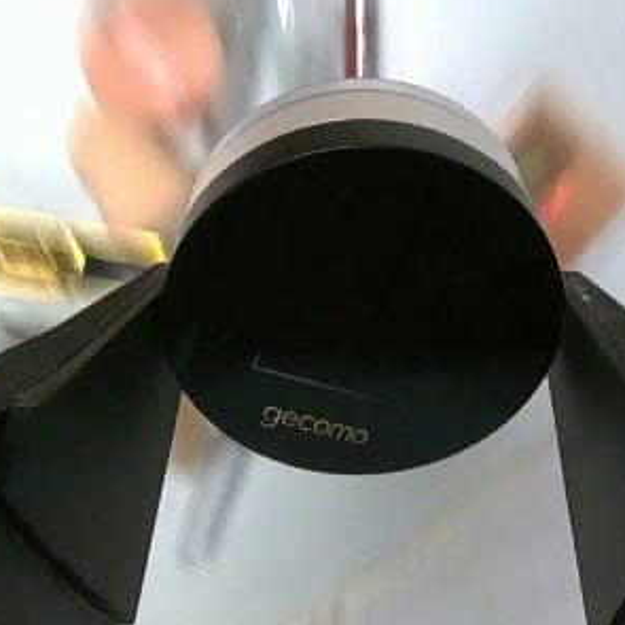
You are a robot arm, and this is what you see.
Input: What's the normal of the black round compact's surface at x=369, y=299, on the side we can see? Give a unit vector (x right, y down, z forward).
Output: [-0.01, 0.47, -0.88]
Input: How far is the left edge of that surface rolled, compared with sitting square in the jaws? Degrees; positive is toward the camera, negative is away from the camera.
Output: 5
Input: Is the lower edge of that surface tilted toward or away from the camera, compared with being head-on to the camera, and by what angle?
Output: Away from the camera by 27 degrees.
